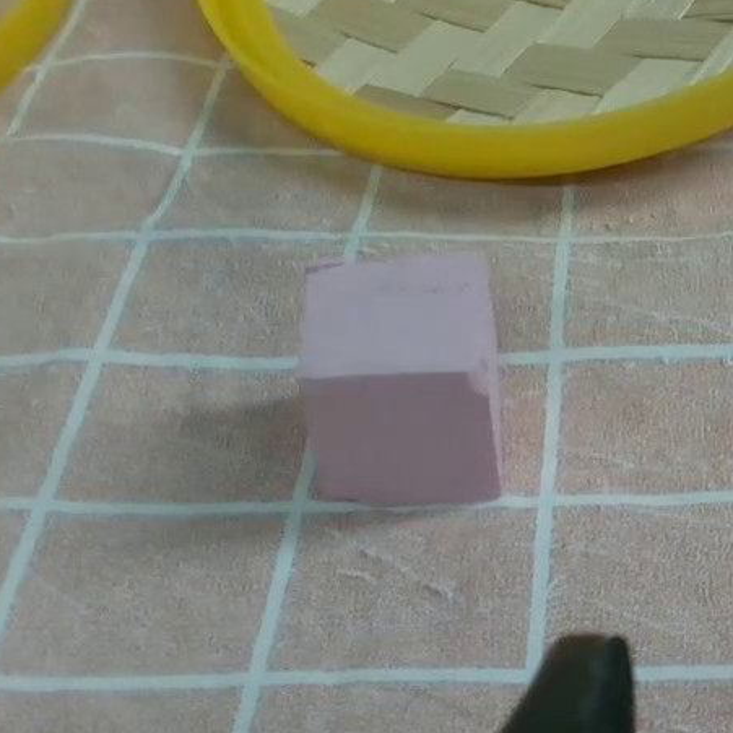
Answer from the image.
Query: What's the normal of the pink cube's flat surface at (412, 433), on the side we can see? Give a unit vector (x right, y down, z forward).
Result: [-0.09, 0.69, -0.72]
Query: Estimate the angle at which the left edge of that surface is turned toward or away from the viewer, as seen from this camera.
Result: Away by 6°
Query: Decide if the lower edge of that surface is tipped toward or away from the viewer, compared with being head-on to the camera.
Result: Away
